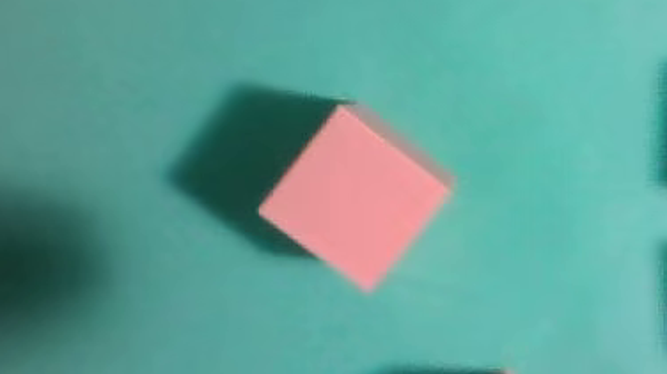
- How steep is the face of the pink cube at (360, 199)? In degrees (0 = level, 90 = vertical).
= 3°
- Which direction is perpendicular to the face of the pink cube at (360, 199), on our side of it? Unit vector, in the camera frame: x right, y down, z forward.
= (-0.17, 0.11, -0.98)
